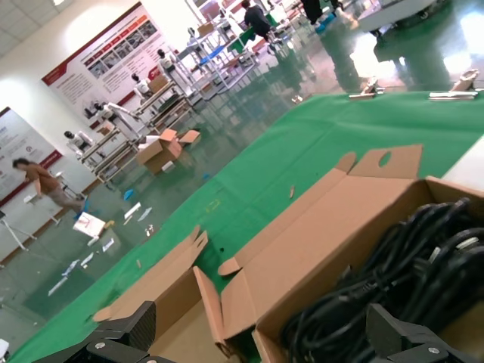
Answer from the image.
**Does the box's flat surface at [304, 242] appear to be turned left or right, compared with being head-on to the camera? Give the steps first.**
Normal (right, down, forward): (-0.66, -0.74, -0.10)
Result: Left.

